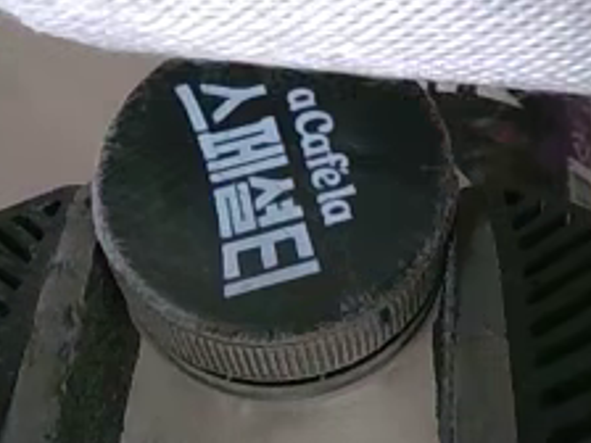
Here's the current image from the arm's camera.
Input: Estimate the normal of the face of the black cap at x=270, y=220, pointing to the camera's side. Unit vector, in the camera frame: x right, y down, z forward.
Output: [-0.07, -0.38, -0.92]
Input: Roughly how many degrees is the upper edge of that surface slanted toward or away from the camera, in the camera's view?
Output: Away from the camera by 22°
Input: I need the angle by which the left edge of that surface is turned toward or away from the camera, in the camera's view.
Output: Away from the camera by 6°
